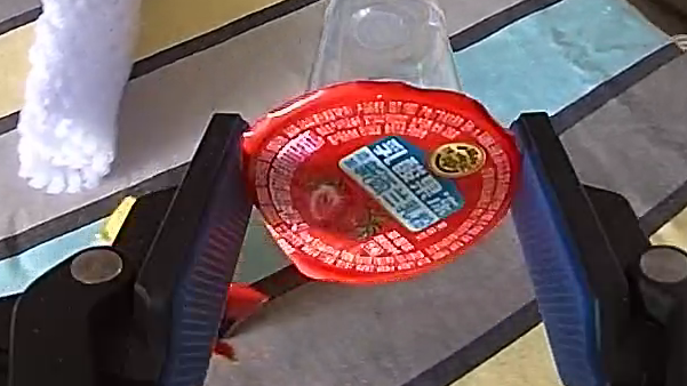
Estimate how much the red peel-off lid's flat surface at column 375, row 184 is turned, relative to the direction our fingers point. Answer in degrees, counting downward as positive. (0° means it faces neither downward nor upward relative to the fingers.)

7

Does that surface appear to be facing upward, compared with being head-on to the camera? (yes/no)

No

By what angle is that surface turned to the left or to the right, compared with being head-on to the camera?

0 deg

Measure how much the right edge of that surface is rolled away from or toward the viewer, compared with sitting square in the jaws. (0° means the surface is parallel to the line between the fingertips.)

0 deg

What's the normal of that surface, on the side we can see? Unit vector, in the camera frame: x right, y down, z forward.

(-0.03, 0.67, -0.74)

